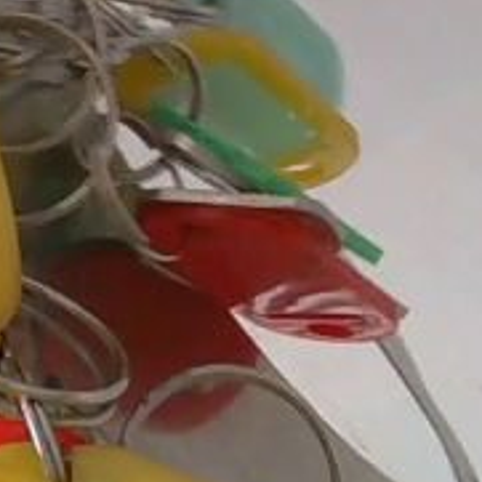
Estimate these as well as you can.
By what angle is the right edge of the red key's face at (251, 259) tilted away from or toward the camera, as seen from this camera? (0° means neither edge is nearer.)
away by 27°
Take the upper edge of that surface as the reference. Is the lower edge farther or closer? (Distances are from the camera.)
farther
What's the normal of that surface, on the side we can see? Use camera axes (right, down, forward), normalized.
x=0.39, y=0.46, z=-0.80
